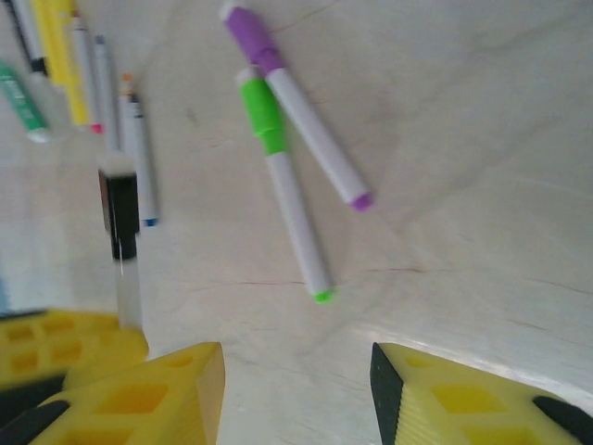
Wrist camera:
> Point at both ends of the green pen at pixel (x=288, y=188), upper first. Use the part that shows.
(x=250, y=67) and (x=323, y=303)
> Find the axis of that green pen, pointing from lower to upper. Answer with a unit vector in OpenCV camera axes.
x=-0.30, y=-0.94, z=-0.15
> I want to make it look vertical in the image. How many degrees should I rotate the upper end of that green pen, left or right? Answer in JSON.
{"turn": "right", "degrees": 17}
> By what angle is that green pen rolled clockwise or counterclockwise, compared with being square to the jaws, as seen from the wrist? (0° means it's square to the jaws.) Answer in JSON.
{"direction": "counterclockwise", "degrees": 17}
